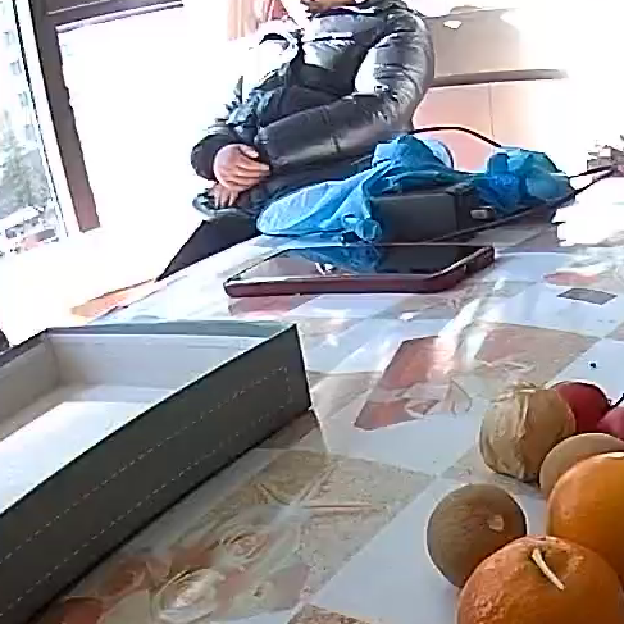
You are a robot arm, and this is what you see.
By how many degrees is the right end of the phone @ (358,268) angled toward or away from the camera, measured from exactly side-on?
30 degrees toward the camera
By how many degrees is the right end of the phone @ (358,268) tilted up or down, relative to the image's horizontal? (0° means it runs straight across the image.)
3 degrees up
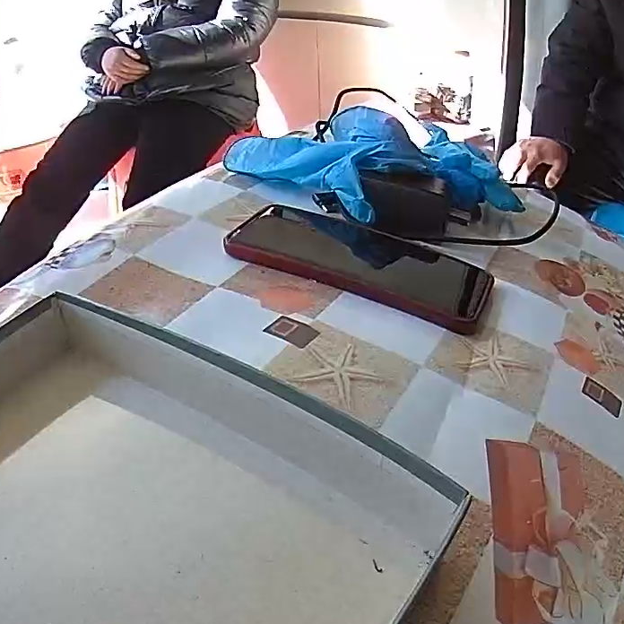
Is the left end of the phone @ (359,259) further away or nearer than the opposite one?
Further away
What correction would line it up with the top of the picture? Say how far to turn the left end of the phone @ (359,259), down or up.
Turn it 18 degrees down
